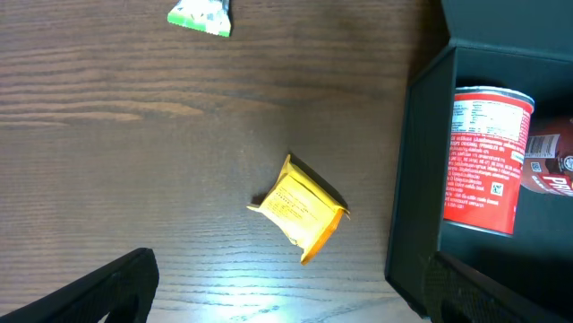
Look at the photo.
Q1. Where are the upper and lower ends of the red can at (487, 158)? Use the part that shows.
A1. (497, 86) and (476, 228)

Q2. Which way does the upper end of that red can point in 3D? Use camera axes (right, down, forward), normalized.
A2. x=0.22, y=-0.97, z=0.11

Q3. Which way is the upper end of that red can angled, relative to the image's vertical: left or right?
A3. Right.

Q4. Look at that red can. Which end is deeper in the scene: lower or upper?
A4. Upper.

